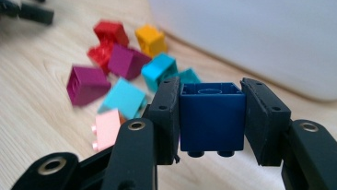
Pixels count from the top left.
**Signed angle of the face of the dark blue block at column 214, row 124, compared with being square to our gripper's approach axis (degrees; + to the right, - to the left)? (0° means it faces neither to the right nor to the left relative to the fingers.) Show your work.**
Normal (right, down, forward): x=-0.13, y=0.24, z=-0.96
Fingers: x=0.12, y=-0.34, z=0.93
Result: -1

